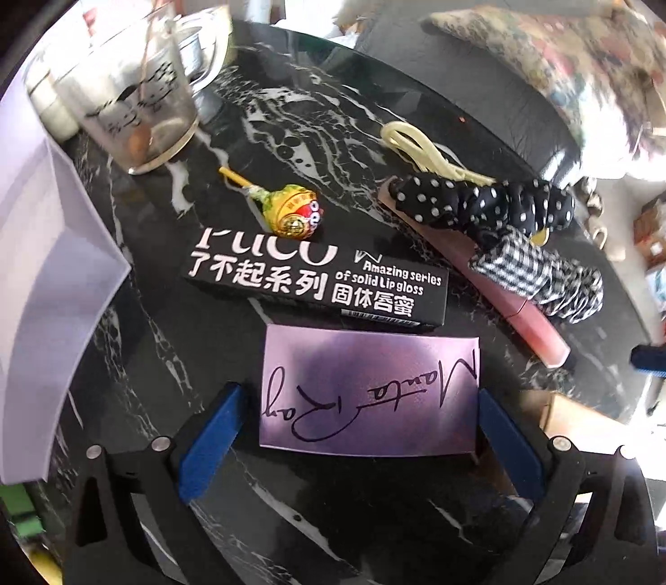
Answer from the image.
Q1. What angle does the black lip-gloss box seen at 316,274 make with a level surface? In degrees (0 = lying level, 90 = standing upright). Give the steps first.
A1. Ends: right 447,305; left 186,247
Axis, left to right (right, down, forward): x=0.97, y=0.22, z=-0.09
Up: x=-0.01, y=-0.28, z=-0.96
Result: 0 deg.

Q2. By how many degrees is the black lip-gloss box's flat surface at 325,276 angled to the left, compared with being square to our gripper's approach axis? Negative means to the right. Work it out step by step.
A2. Normal (right, down, forward): x=-0.02, y=-0.28, z=-0.96
Fingers: x=0.08, y=-0.22, z=0.97
Result: -4

